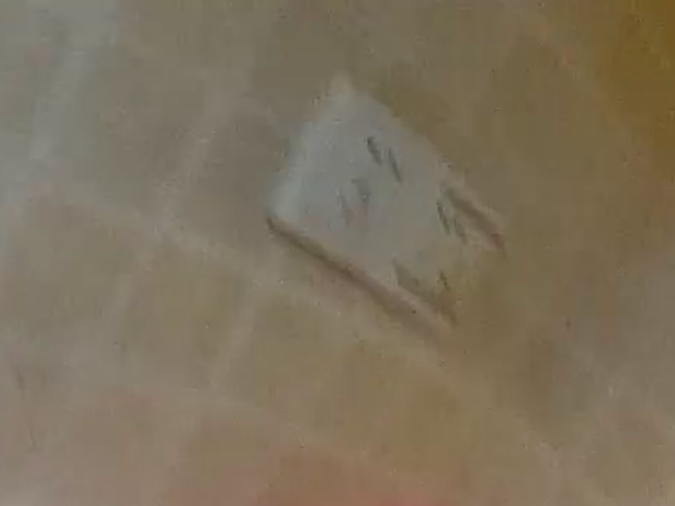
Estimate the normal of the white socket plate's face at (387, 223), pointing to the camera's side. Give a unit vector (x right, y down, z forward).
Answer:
x=0.66, y=0.42, z=-0.63
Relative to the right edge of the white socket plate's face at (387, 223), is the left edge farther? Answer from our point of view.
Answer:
No
